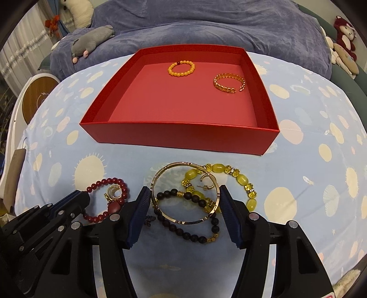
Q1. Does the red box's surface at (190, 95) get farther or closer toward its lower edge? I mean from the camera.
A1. closer

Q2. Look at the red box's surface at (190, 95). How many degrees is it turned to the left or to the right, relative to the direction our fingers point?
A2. 8 deg left

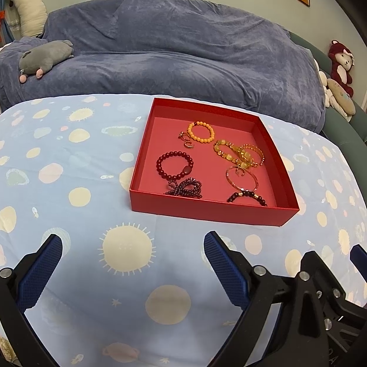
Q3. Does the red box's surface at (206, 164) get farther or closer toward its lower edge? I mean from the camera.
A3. closer

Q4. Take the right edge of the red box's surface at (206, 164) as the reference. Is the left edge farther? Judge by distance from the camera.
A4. no

